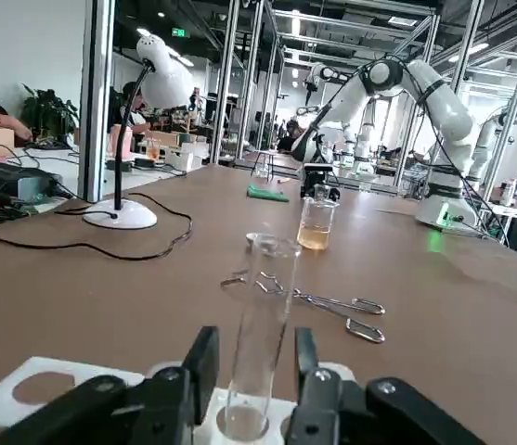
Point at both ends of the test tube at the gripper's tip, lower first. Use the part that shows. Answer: (241, 441) and (278, 236)
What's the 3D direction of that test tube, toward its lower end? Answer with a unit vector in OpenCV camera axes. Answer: x=-0.15, y=0.95, z=0.27
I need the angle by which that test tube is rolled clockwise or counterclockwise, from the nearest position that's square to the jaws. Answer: 10° clockwise.
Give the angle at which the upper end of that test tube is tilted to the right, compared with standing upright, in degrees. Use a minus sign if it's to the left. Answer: 0
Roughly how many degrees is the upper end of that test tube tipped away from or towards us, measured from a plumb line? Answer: 2° towards us.
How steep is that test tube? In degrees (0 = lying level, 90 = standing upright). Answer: 88°.
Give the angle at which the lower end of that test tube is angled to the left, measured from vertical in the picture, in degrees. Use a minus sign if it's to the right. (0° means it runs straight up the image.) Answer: 10
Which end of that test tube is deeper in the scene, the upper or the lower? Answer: The lower end.
